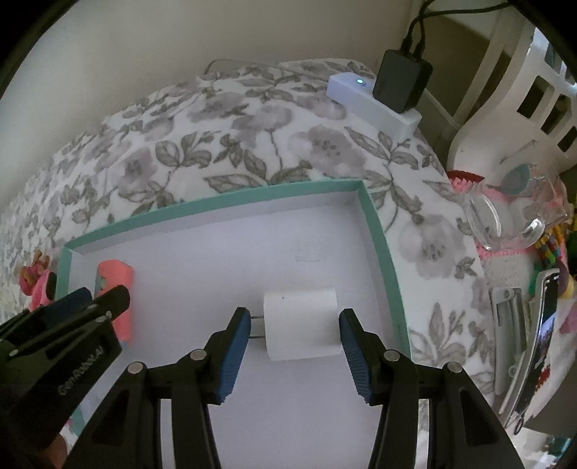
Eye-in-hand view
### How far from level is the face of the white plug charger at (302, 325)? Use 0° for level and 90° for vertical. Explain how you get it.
Normal (right, down, forward): x=-0.04, y=-0.39, z=-0.92
Up: x=-0.02, y=-0.40, z=-0.91
Result: 2°

